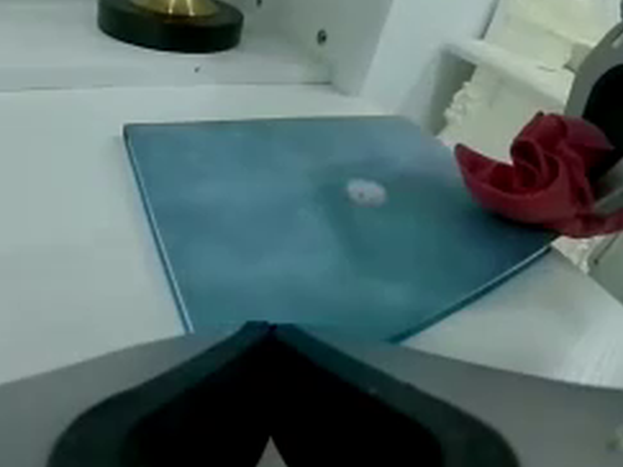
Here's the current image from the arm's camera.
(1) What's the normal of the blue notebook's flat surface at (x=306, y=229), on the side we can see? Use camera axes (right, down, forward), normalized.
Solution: [0.29, -0.71, -0.64]
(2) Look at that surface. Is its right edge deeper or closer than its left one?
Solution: deeper
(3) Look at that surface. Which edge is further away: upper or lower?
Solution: the upper edge
